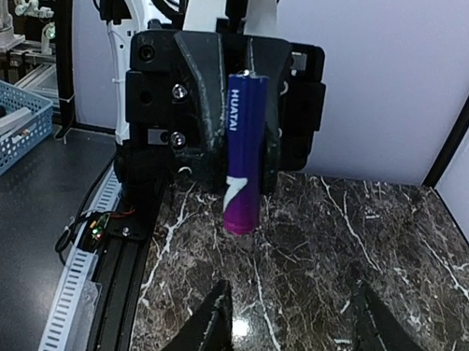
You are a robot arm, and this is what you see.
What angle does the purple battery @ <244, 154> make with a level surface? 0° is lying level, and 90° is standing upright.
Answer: 65°
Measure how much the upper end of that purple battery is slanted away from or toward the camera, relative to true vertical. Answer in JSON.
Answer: {"direction": "away", "degrees": 22}
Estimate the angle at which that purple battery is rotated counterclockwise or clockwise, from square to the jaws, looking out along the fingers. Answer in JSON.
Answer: {"direction": "clockwise", "degrees": 3}
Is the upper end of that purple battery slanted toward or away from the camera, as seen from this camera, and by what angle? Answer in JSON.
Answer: {"direction": "toward", "degrees": 14}
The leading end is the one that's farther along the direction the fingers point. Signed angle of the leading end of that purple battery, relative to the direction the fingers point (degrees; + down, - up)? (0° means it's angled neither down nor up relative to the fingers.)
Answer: -73
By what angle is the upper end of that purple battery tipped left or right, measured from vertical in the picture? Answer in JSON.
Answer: {"direction": "right", "degrees": 1}
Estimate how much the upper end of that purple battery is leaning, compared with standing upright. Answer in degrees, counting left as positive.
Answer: 12
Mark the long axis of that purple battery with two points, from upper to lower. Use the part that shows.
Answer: <246, 74> and <243, 234>
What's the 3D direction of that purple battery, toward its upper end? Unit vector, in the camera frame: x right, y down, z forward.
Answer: x=0.01, y=-0.96, z=-0.30
